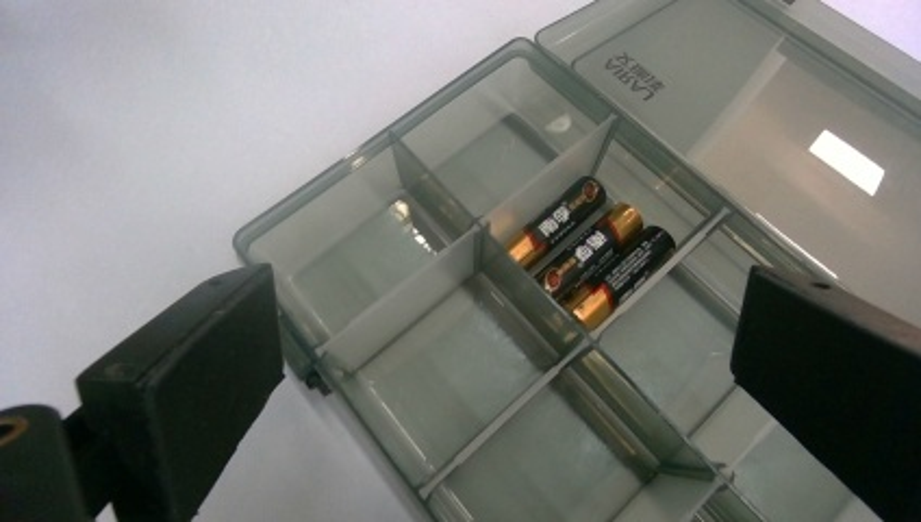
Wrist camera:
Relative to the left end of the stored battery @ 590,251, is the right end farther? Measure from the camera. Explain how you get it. Ends: right 637,212; left 545,289
Axis, left to right (right, down, forward): (0.77, -0.61, 0.18)
Result: yes
